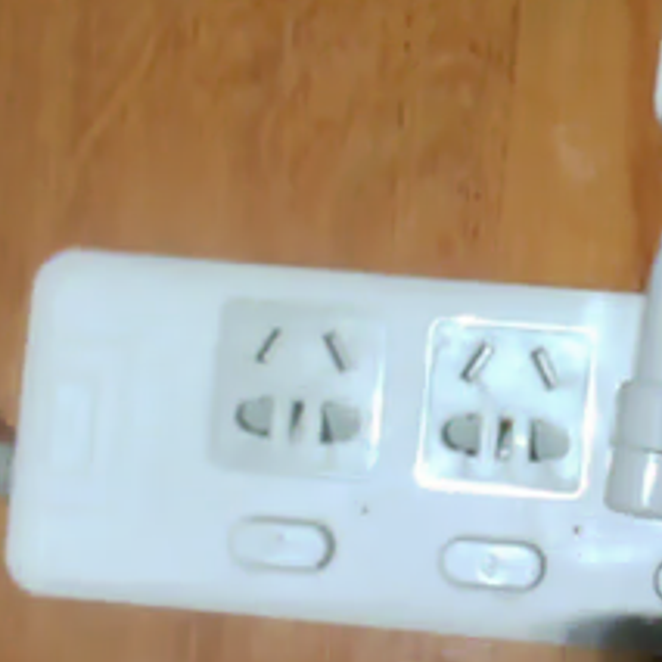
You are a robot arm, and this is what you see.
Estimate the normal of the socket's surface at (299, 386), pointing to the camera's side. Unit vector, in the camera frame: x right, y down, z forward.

(-0.22, -0.08, -0.97)

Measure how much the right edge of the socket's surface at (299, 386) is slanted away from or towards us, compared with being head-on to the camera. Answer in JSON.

{"direction": "towards", "degrees": 14}

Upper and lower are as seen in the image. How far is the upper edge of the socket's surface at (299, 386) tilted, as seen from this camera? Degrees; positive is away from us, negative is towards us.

3

